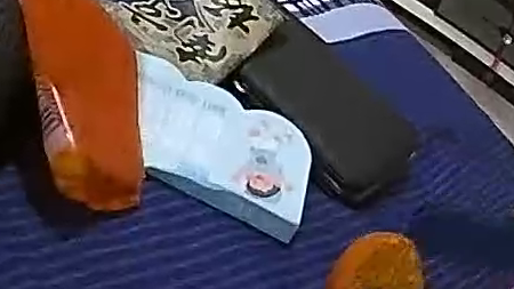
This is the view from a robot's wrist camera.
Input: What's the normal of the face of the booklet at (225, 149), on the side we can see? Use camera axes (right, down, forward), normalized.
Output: x=0.34, y=-0.62, z=-0.70
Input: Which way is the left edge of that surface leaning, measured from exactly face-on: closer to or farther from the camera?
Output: closer to the camera
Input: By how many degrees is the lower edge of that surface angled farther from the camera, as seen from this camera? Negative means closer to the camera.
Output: -41
